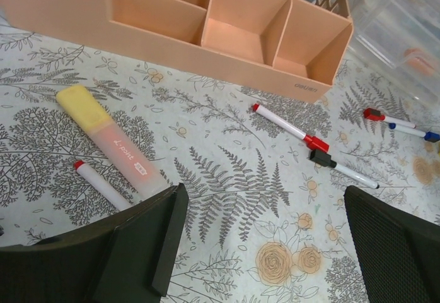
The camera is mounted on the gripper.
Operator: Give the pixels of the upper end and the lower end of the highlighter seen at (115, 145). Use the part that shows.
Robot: (64, 89) and (159, 193)
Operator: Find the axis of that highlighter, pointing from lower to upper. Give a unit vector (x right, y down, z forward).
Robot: [-0.66, -0.75, 0.05]
